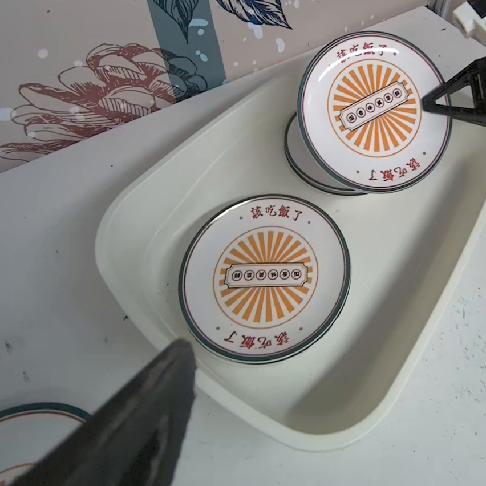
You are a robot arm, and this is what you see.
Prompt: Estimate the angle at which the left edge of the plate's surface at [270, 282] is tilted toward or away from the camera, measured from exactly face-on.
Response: 3 degrees away.

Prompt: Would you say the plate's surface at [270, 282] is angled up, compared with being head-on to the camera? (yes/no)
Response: Yes.

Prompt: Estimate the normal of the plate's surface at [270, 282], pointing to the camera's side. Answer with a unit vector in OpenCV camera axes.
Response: x=-0.10, y=-0.50, z=-0.86

